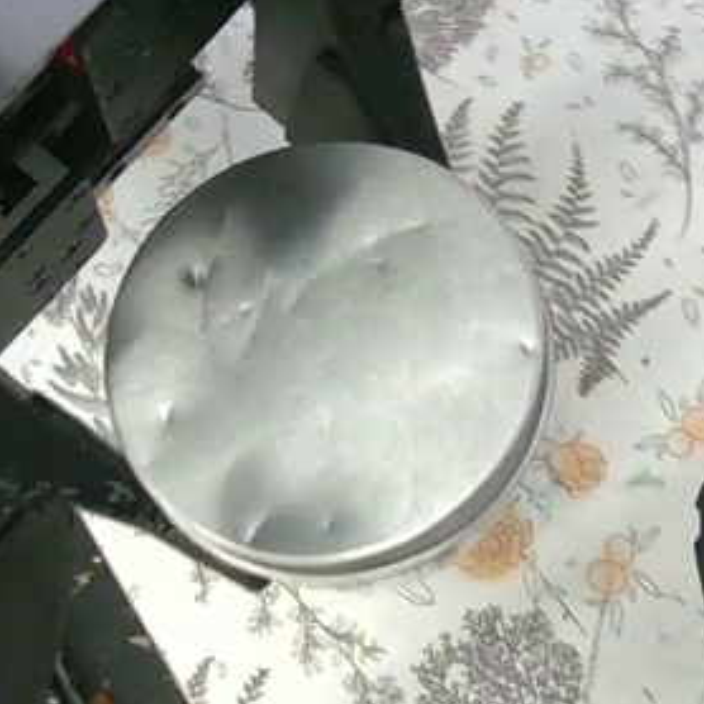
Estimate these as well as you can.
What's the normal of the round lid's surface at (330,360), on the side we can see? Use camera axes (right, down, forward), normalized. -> (-0.15, -0.31, -0.94)
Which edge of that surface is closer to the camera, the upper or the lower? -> Lower.
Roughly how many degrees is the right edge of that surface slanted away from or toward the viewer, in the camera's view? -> Toward by 10 degrees.
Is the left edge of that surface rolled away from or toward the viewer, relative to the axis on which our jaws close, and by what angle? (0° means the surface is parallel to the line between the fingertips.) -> Away by 6 degrees.
